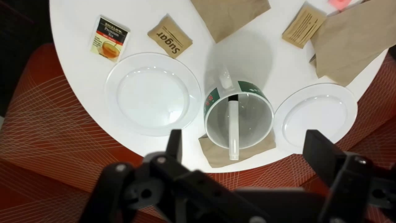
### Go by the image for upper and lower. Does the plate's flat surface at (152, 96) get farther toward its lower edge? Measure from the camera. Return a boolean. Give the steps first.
Normal (right, down, forward): x=0.07, y=0.49, z=-0.87
Result: True

